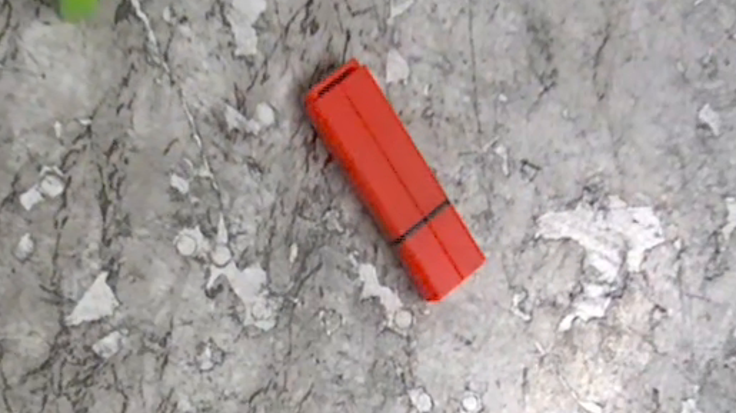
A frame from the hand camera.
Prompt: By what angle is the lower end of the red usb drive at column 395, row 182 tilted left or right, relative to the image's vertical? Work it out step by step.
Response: Ends: lower column 459, row 286; upper column 330, row 76
Result: 31° right.

